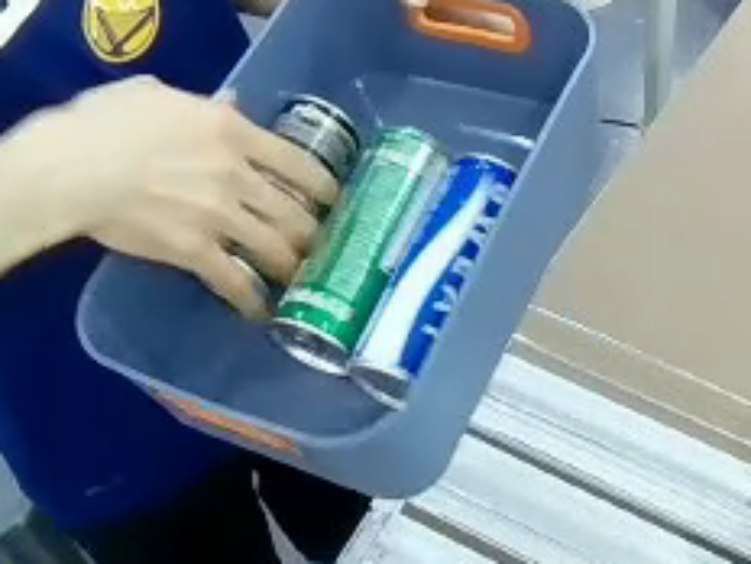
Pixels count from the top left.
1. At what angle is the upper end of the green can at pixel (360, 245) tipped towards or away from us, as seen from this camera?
away from us by 27°
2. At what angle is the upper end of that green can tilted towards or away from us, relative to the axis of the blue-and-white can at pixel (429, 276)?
towards us by 1°
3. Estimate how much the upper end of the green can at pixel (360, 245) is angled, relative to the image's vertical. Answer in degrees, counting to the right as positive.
28
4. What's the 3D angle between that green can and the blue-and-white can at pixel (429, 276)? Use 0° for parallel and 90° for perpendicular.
1°
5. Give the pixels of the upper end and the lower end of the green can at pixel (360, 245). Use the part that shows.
(423, 131) and (300, 360)
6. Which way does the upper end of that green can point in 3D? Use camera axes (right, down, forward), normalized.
(0.41, -0.80, 0.43)
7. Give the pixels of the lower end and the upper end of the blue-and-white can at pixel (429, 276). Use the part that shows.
(368, 395) and (492, 157)
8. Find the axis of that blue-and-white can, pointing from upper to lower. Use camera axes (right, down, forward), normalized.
(-0.42, 0.79, -0.44)
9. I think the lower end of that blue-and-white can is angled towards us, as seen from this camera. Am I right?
yep
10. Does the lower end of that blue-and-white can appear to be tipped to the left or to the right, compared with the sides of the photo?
to the left
